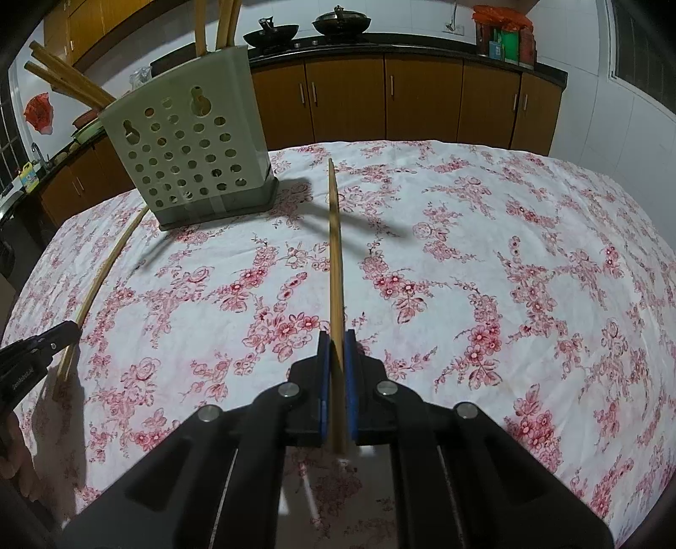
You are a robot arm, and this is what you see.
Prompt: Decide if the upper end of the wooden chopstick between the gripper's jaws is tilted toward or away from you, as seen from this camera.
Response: Away from me

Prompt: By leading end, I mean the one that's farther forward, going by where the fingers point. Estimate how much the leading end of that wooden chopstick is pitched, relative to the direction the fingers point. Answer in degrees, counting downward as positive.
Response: -34

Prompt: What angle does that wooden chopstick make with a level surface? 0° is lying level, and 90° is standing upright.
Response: 1 degree

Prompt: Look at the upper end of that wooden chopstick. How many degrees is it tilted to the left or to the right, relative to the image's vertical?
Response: 2 degrees to the left

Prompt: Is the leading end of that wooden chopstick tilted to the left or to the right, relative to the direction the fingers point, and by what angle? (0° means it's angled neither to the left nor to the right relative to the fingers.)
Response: 2 degrees to the left

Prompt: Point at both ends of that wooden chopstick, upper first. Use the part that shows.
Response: [332, 158] and [341, 454]

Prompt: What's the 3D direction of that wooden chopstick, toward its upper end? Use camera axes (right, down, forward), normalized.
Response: (-0.03, -0.75, 0.66)

